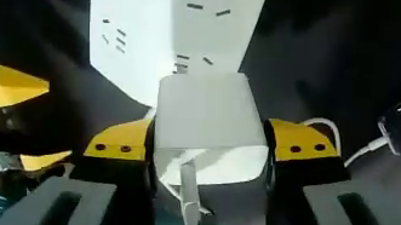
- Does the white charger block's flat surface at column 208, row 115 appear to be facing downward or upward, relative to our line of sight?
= Up.
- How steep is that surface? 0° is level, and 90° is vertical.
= 87 deg.
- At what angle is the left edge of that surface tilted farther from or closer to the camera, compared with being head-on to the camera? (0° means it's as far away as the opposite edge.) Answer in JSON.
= {"direction": "farther", "degrees": 2}
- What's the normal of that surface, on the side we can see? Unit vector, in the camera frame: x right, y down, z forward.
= [-0.05, -0.68, -0.73]
